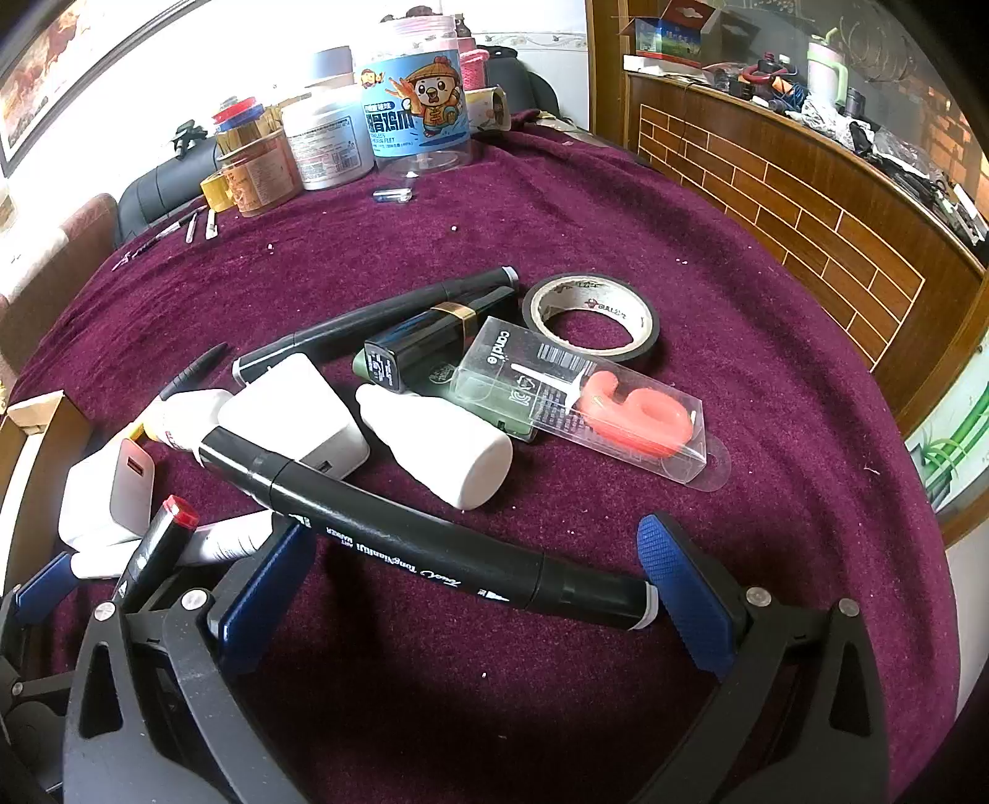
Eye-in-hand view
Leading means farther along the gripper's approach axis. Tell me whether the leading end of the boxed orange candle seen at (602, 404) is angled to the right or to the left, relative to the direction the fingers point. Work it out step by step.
Ends: left (465, 347); right (734, 465)
Axis, right to left (right, down, forward): [-0.91, -0.39, 0.15]
Fingers: [-0.05, -0.25, 0.97]
Result: left
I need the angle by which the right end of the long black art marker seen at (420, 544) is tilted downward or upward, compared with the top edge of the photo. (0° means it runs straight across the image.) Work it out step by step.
Ends: right (652, 609); left (203, 439)
Result: down by 21 degrees
